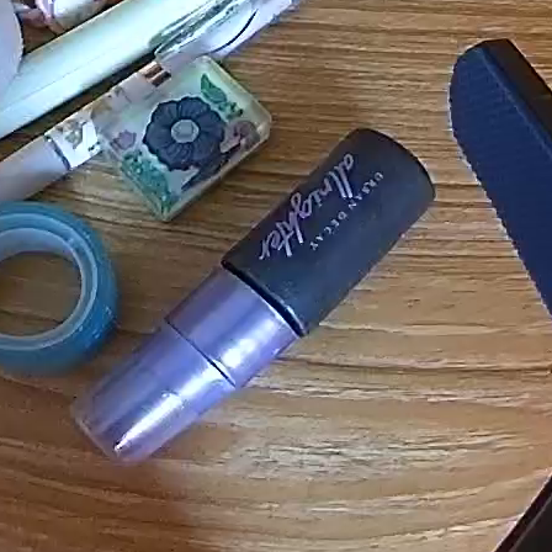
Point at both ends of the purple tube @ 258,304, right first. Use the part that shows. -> 407,149 and 95,442
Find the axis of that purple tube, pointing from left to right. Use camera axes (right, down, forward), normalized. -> [0.69, -0.71, 0.14]
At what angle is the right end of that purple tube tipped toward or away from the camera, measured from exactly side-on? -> 6° away
